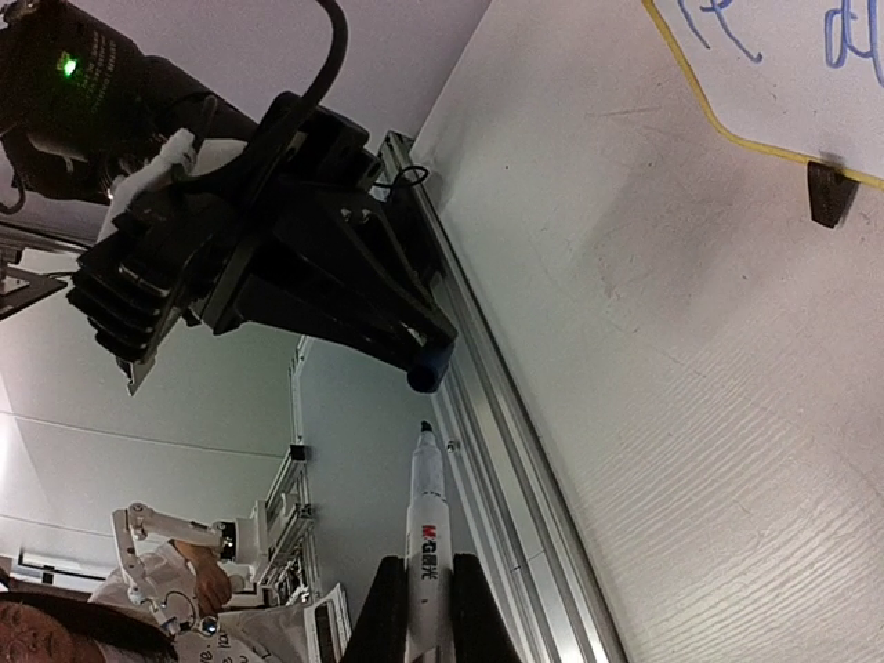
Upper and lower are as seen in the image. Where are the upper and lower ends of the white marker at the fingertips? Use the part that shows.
(428, 423) and (429, 662)
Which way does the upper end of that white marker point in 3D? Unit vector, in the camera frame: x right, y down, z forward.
[-0.03, -0.41, 0.91]
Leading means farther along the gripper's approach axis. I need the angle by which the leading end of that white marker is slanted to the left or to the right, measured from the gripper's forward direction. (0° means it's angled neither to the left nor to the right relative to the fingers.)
0°
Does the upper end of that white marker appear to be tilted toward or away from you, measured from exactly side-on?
away from me
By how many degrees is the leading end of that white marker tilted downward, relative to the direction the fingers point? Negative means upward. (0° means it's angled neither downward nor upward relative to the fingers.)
2
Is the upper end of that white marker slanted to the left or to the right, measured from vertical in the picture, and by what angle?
0°
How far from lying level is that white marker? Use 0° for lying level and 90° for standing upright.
21°
